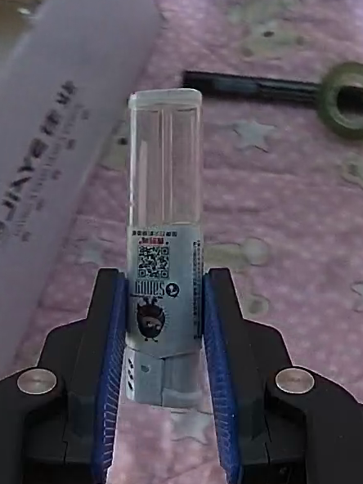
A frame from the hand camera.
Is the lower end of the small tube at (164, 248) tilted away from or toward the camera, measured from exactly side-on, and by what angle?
Toward the camera by 4 deg.

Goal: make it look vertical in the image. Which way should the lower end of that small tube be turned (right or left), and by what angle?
Turn it left by 1 deg.

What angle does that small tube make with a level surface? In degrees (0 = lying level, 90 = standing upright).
9 deg.

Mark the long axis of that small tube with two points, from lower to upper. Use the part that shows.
(166, 407) and (163, 88)

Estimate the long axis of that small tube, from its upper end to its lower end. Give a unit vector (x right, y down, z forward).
(0.02, 1.00, -0.07)

